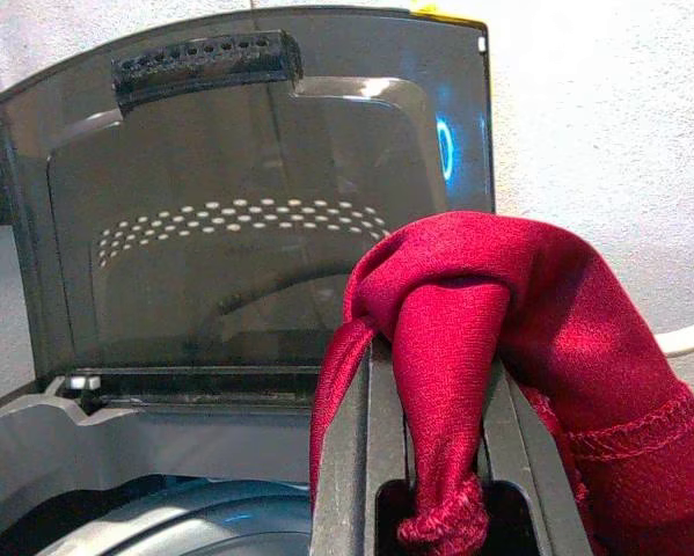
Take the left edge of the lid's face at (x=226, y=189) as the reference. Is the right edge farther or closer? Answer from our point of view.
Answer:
Closer
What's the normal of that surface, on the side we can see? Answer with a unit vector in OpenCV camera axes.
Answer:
(-0.27, 0.22, -0.94)
